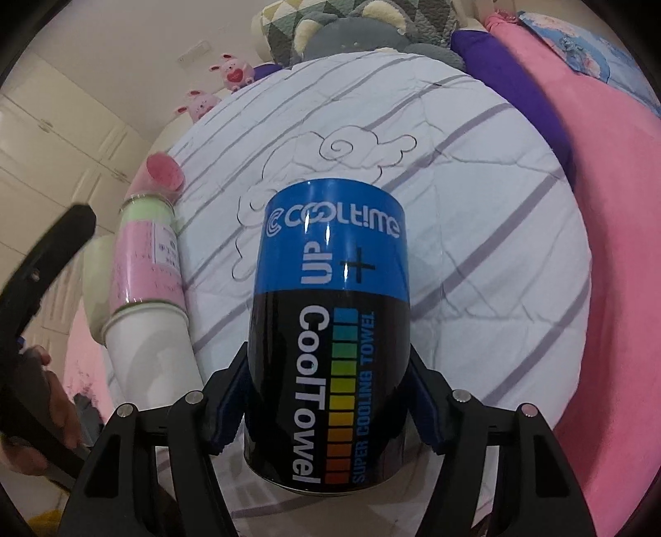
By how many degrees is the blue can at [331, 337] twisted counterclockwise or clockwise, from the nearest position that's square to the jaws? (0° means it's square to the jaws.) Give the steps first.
Ends: upper [337, 178]; lower [323, 494]
Axis, lower to upper (right, down, forward): x=0.04, y=-0.95, z=0.31
Fingers: x=-0.02, y=-0.20, z=0.98
Result: 3° clockwise
